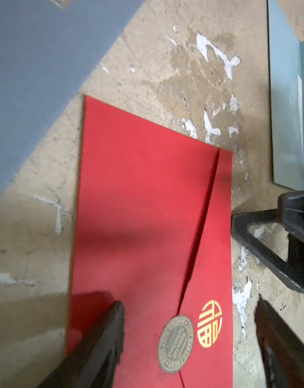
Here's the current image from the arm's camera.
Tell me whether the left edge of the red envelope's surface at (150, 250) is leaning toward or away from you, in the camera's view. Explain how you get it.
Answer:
Normal (right, down, forward): [0.58, -0.07, -0.81]
Result: Toward.
